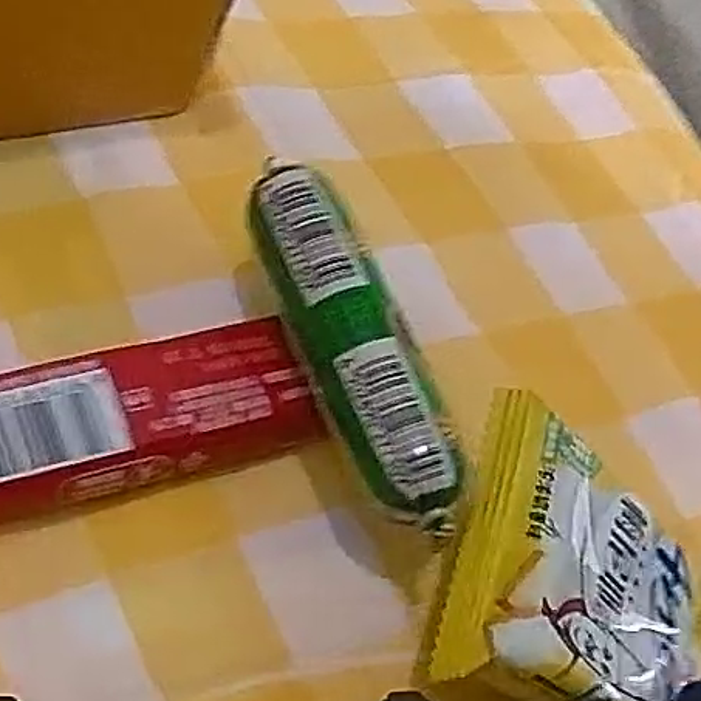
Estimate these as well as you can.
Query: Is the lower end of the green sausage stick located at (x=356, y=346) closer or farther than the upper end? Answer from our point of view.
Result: Closer
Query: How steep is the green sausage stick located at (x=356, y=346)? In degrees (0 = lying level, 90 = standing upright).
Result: 7 degrees
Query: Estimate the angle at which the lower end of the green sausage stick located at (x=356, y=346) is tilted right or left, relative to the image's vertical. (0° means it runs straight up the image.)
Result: 22 degrees right
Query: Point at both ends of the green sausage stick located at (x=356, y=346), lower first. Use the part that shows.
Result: (x=431, y=533) and (x=277, y=161)
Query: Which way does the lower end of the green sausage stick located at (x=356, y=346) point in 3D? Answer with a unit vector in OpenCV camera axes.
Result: x=0.35, y=0.86, z=-0.38
